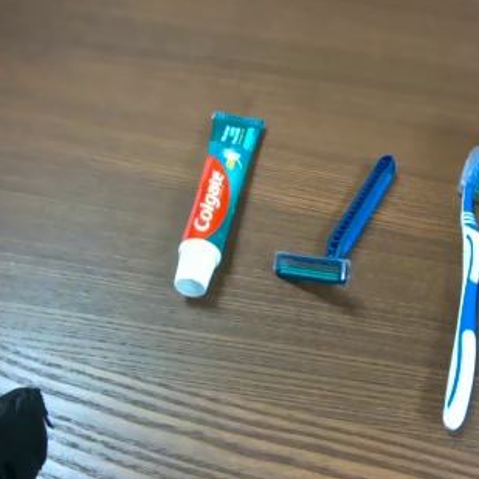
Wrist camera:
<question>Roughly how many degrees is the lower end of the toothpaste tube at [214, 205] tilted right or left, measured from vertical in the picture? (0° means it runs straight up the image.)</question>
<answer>18° left</answer>
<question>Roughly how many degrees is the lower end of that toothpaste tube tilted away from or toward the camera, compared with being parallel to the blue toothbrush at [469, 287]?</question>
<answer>4° toward</answer>
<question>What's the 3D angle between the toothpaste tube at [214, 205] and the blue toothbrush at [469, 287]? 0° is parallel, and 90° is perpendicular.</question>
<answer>10°</answer>
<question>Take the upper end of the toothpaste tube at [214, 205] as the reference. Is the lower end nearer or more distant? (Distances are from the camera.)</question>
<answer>nearer</answer>
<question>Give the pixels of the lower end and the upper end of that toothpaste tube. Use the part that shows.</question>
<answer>[186, 296] and [243, 113]</answer>
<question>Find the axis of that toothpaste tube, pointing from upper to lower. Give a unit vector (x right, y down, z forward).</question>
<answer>(-0.18, 0.74, -0.65)</answer>
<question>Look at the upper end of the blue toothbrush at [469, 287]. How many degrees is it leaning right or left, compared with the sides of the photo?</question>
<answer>4° right</answer>
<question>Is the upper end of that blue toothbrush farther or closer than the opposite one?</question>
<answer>farther</answer>
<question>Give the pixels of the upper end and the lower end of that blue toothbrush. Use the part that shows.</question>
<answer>[478, 147] and [458, 431]</answer>
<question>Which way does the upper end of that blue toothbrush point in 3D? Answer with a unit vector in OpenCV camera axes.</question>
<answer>(0.35, -0.72, 0.61)</answer>
